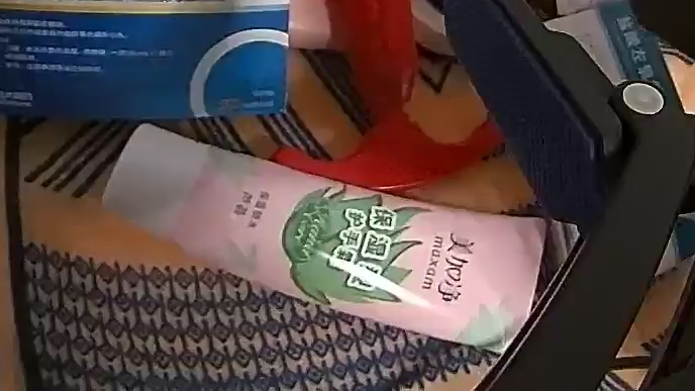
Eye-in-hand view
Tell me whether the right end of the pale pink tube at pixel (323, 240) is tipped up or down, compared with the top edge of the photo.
Down.
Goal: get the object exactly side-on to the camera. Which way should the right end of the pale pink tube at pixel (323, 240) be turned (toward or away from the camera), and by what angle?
Turn it 19 deg toward the camera.
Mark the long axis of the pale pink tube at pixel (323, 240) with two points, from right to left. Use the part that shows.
(540, 281) and (114, 166)
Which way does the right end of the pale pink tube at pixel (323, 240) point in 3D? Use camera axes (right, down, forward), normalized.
x=0.90, y=0.31, z=0.30
